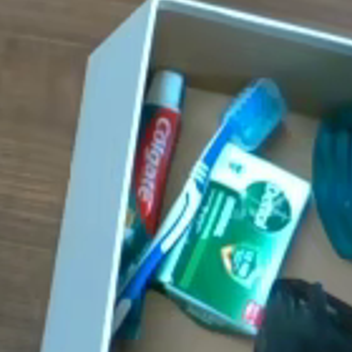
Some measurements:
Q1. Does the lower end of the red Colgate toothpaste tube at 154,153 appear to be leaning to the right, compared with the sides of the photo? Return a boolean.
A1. false

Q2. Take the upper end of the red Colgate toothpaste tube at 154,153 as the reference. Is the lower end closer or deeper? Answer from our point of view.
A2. closer

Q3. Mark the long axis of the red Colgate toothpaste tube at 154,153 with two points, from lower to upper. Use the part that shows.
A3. 139,237 and 169,70

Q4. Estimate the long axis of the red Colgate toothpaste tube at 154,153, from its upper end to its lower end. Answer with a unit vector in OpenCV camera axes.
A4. x=-0.18, y=0.95, z=-0.24

